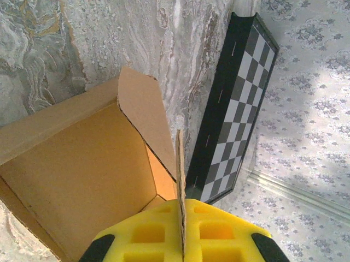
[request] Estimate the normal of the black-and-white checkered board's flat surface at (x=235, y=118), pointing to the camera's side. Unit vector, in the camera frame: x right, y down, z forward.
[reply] [0.77, 0.31, -0.56]
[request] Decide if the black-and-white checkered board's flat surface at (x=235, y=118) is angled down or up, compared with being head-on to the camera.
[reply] Down
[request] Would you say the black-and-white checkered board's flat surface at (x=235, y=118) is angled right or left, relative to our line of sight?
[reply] Right
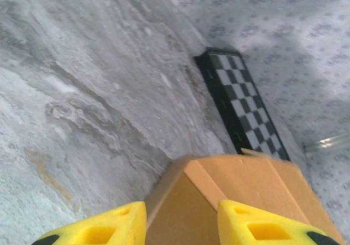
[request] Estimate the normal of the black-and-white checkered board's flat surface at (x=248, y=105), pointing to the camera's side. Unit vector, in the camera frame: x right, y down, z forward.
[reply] [0.64, -0.37, -0.67]
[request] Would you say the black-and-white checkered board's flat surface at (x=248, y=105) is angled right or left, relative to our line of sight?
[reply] Right
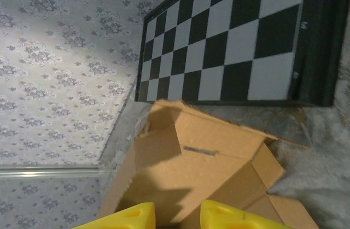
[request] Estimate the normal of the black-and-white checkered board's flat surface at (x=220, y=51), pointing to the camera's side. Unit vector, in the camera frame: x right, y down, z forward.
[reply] [-0.84, -0.12, -0.53]
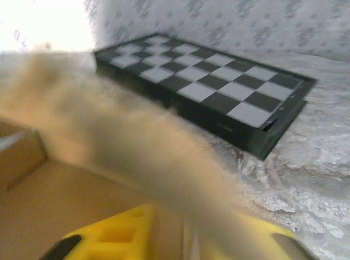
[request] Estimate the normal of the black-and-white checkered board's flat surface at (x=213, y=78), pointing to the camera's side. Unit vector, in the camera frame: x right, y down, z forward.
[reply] [0.01, -0.77, -0.64]
